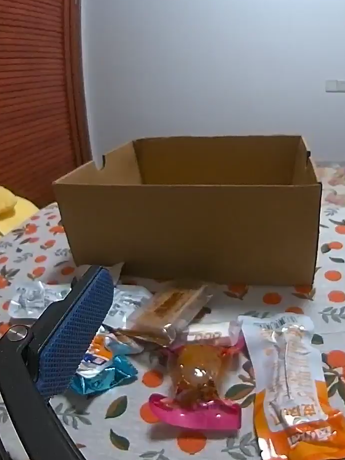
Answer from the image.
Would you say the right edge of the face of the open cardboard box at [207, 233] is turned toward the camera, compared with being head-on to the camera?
Yes

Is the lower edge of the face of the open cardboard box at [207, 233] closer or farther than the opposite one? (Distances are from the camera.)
Farther

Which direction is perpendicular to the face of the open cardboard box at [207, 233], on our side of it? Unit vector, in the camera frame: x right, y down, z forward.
x=-0.30, y=0.52, z=-0.80

